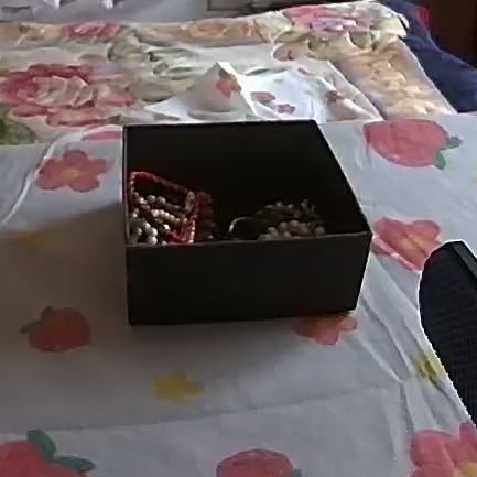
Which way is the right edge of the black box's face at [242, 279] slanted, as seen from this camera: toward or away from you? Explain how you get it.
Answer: Normal (right, down, forward): x=0.15, y=0.63, z=-0.77
Result: Away from me.
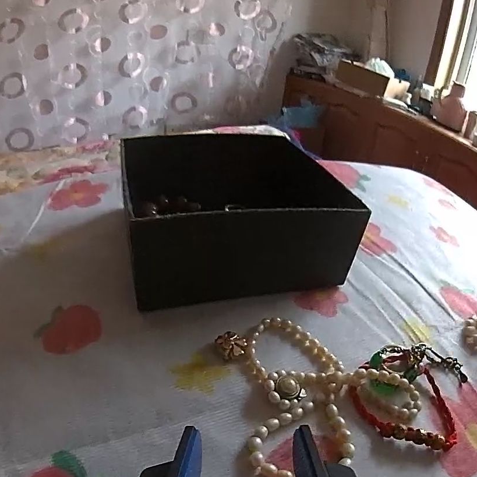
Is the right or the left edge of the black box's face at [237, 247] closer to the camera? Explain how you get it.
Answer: Normal (right, down, forward): x=0.30, y=0.55, z=-0.78
Result: The left edge.
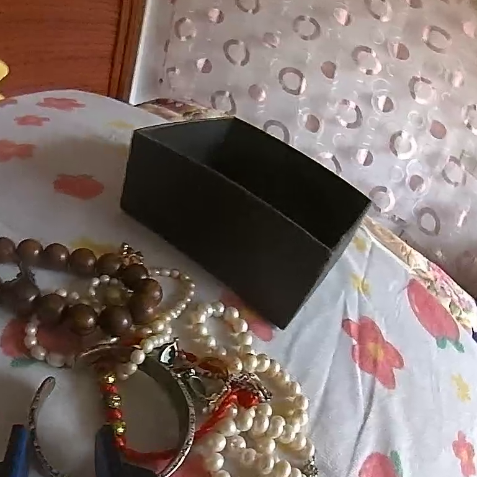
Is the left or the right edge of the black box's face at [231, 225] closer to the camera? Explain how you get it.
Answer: Normal (right, down, forward): x=-0.48, y=0.31, z=-0.82
Result: The right edge.
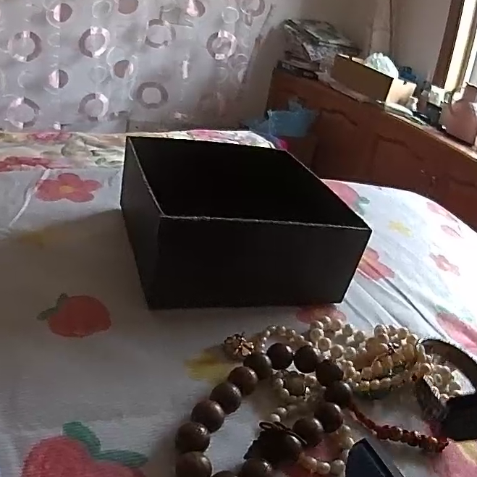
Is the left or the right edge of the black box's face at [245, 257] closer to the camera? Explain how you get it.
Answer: Normal (right, down, forward): x=0.32, y=0.52, z=-0.79
Result: The left edge.
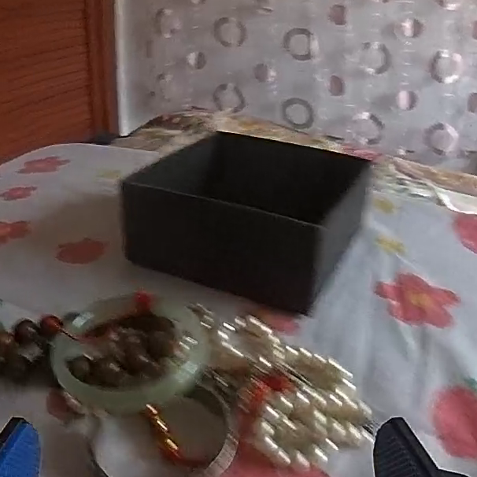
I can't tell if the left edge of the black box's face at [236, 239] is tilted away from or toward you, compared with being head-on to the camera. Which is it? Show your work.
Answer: Normal (right, down, forward): x=-0.45, y=0.42, z=-0.79
Result: Away from me.
